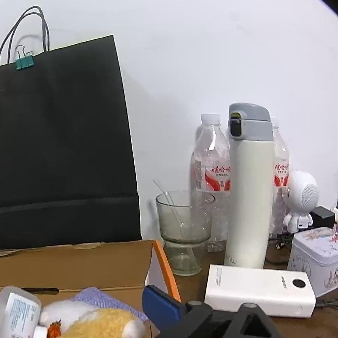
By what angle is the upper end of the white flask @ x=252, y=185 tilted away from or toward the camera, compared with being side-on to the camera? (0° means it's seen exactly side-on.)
Toward by 14°
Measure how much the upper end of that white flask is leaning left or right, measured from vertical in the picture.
Right by 4°
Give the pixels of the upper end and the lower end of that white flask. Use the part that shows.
x=251, y=103 and x=241, y=267
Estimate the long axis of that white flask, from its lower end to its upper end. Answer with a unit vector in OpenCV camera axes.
[-0.02, -0.98, -0.17]
